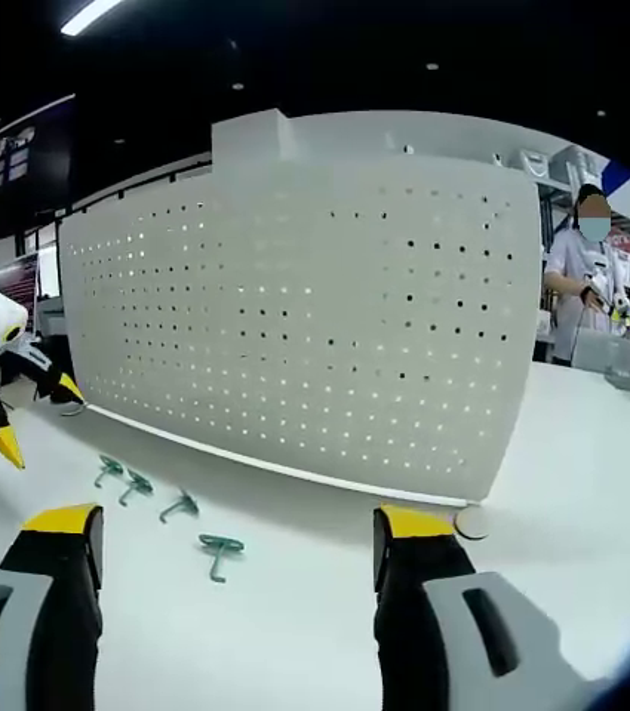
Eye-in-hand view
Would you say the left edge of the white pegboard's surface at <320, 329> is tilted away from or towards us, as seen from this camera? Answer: away
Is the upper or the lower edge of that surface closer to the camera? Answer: upper
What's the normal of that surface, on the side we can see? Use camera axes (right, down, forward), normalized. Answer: (-0.27, 0.26, -0.93)
